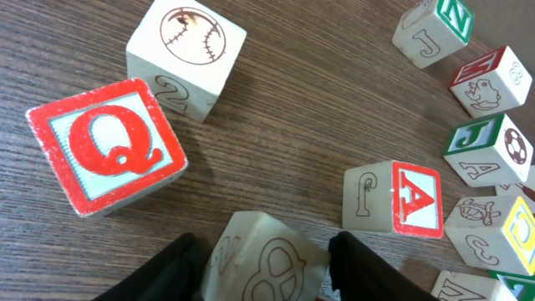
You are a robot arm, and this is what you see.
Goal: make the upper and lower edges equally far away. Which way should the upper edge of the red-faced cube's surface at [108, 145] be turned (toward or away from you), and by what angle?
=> Turn it 13° toward me.
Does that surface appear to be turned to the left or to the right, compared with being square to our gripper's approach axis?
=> Right.
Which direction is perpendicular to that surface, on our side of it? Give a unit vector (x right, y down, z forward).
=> [0.39, -0.21, -0.89]
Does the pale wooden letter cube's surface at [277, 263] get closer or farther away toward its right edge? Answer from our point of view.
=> Farther away.
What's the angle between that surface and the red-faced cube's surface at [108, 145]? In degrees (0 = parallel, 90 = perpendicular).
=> 3°.
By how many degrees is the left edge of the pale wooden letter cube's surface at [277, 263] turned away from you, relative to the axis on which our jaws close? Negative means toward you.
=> -20
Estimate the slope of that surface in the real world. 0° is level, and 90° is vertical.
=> 4°.
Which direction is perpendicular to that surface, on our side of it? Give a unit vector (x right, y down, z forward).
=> [0.34, -0.20, -0.92]
